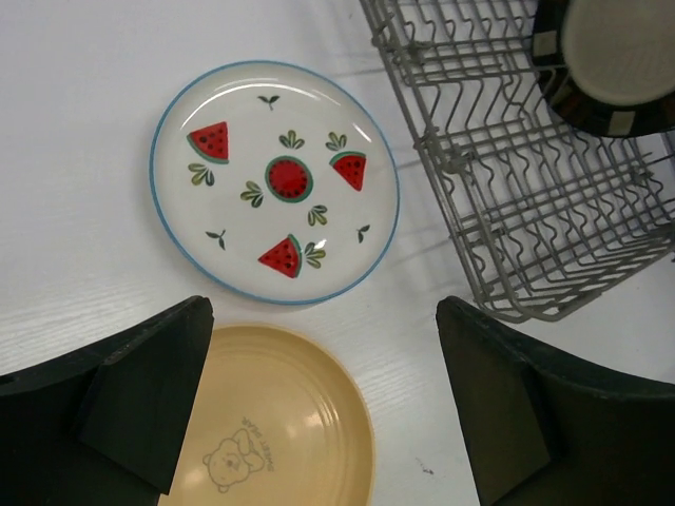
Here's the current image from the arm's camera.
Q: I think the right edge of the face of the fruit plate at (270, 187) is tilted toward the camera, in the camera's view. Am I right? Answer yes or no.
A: No
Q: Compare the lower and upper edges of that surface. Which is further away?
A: The upper edge
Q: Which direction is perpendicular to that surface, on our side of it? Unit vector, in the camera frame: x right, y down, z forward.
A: (0.39, -0.18, -0.90)
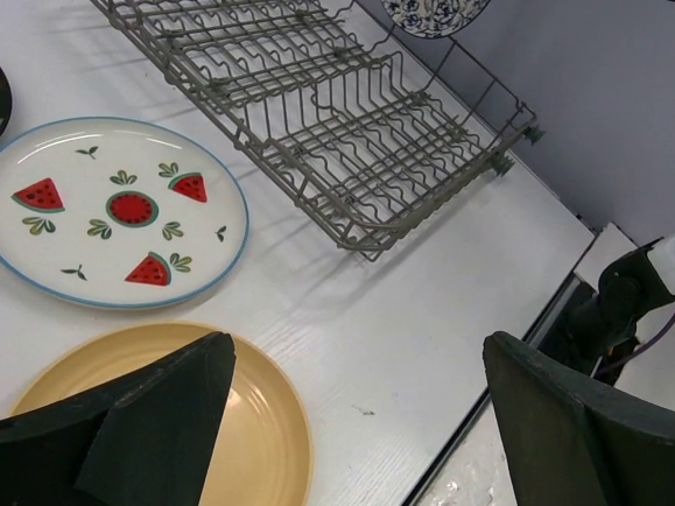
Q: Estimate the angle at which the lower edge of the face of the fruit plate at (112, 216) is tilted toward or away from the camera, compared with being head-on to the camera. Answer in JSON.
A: {"direction": "toward", "degrees": 37}
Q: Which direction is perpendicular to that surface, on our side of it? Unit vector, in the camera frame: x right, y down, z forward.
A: (0.37, -0.55, -0.75)
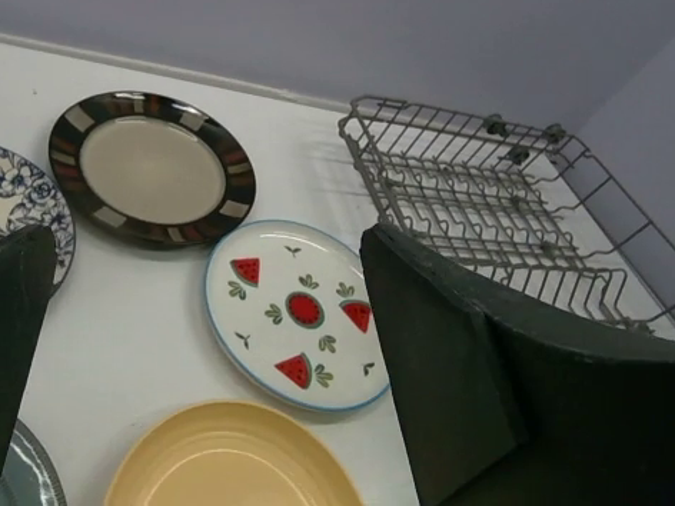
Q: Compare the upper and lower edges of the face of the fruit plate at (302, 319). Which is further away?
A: The upper edge
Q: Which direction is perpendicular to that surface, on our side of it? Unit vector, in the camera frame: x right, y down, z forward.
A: (0.46, -0.59, -0.66)
